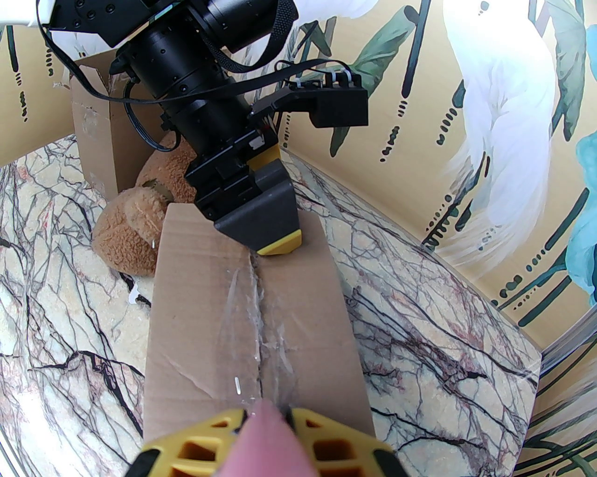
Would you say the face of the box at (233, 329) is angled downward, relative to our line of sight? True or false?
False
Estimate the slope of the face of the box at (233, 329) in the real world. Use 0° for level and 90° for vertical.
2 degrees
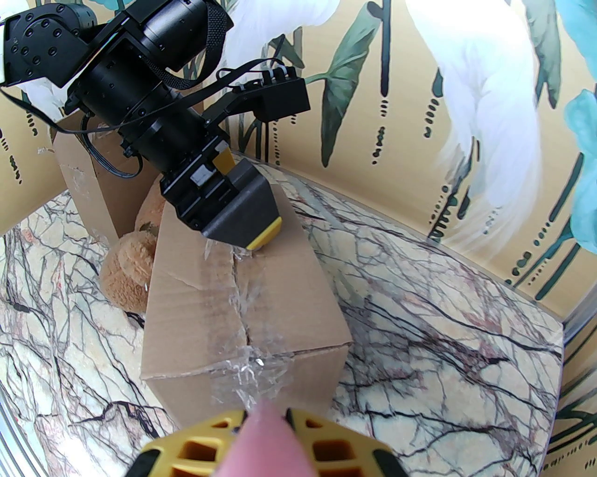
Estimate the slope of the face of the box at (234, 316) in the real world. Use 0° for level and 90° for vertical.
5 degrees
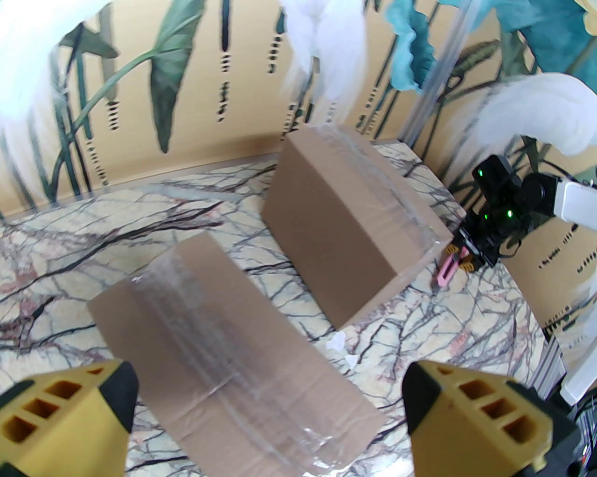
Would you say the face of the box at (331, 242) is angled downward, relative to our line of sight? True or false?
True
